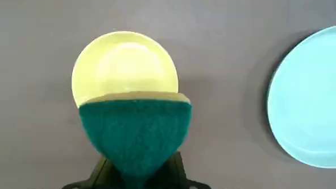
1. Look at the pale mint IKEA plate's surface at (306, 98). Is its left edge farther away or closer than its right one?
closer
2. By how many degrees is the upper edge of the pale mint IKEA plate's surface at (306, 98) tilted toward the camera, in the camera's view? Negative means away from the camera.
12
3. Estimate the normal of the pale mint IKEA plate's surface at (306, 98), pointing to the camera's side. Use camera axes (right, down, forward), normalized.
(0.09, 0.15, -0.98)
